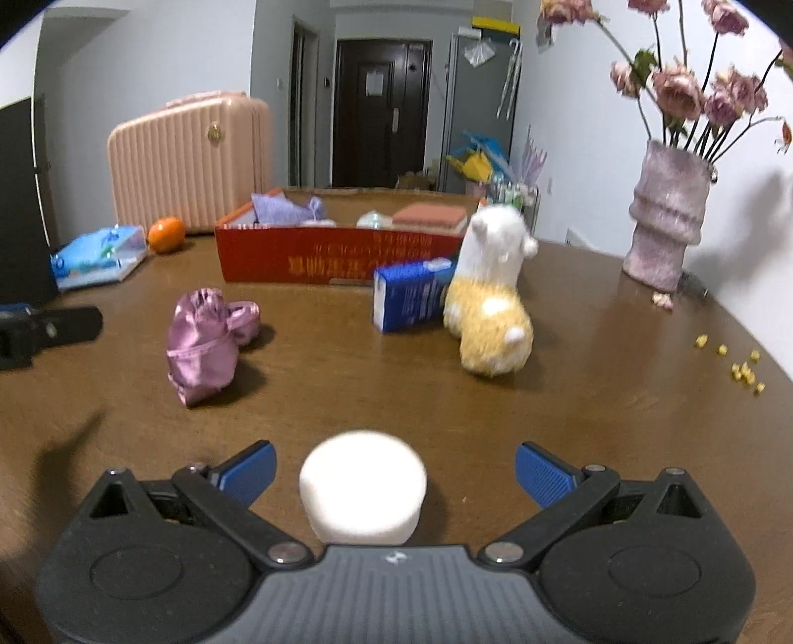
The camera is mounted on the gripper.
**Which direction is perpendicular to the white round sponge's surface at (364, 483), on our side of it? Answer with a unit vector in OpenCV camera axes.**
x=0.07, y=-0.82, z=-0.57

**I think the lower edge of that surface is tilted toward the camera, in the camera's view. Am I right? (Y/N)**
Y

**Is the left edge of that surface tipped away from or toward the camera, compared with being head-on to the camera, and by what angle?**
0°.

